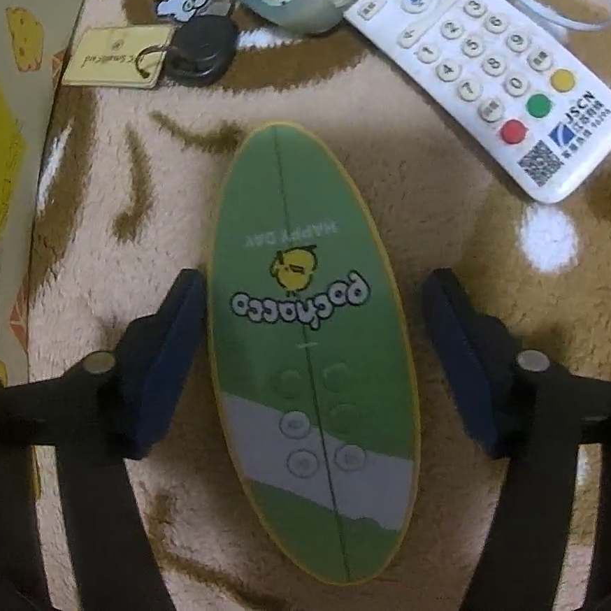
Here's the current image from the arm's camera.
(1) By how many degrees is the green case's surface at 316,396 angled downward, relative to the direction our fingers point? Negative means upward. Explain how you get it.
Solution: Normal (right, down, forward): [-0.12, -0.05, -0.99]
Fingers: [0.02, -0.55, 0.83]
Result: -36
